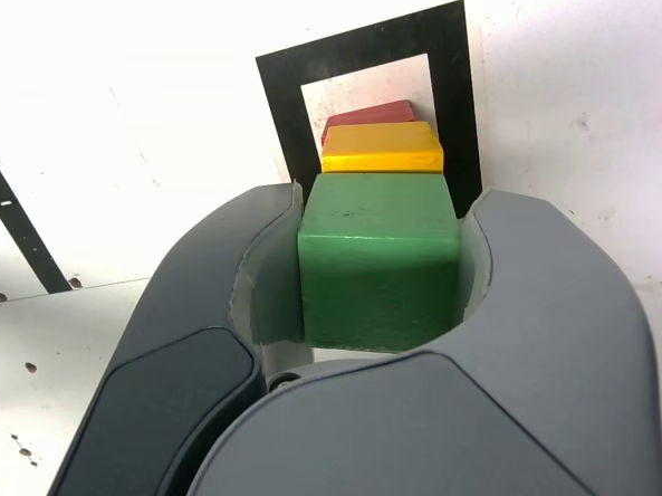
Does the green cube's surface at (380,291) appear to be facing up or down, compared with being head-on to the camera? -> down
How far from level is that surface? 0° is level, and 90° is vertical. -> 3°
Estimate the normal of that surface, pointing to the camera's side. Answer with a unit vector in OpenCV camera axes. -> x=-0.11, y=0.49, z=-0.87
